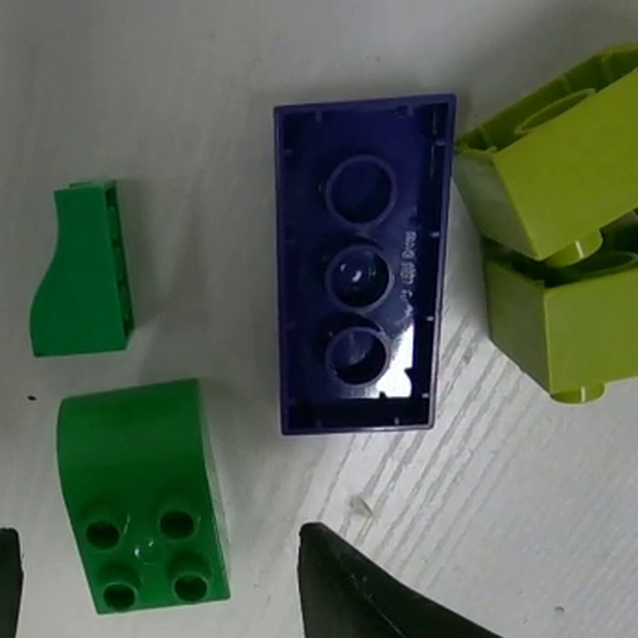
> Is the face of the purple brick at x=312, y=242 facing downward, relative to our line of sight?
Yes.
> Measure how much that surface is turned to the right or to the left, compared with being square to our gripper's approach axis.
4 degrees left.
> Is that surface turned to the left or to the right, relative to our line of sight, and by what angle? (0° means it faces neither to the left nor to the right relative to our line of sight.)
6 degrees right.
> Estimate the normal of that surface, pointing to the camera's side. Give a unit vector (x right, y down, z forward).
x=0.11, y=0.26, z=-0.96
